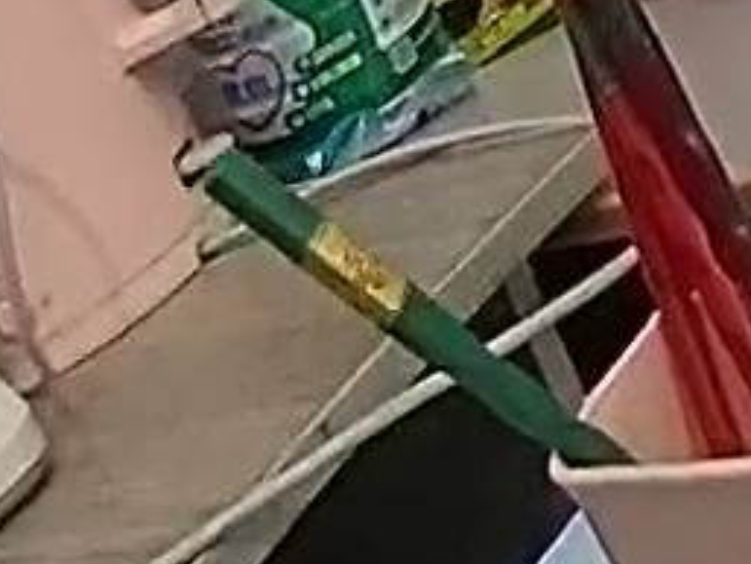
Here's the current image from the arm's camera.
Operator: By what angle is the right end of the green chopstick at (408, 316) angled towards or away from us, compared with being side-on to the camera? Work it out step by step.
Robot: Ends: right (618, 474); left (204, 155)
Axis, left to right (right, down, forward): x=0.78, y=0.57, z=0.23
Result: Away from us by 15 degrees.
